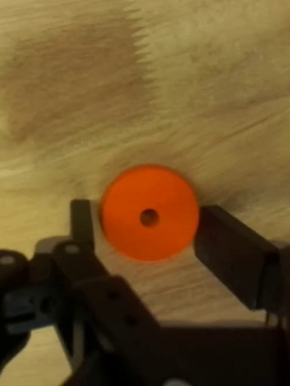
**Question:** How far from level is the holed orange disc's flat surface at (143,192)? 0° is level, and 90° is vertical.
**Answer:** 6°

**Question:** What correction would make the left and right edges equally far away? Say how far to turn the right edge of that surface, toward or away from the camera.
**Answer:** turn it toward the camera by 6°

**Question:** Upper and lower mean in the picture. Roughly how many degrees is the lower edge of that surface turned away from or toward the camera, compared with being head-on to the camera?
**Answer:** away from the camera by 6°

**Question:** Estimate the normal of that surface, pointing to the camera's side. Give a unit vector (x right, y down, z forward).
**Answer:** x=0.11, y=0.10, z=-0.99

